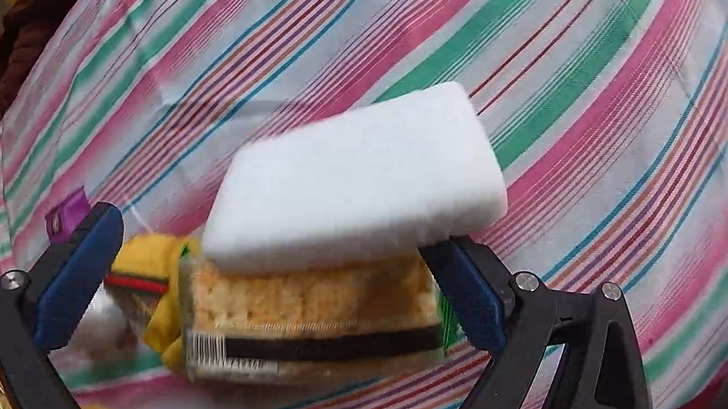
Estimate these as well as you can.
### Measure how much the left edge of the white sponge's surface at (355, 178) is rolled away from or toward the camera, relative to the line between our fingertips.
28 deg away from the camera.

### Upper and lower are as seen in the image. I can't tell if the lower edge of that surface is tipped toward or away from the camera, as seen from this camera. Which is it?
Toward the camera.

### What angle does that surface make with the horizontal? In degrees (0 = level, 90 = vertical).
34 deg.

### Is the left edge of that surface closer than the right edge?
Nope.

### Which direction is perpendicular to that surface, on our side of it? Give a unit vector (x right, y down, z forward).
[-0.28, -0.54, -0.79]

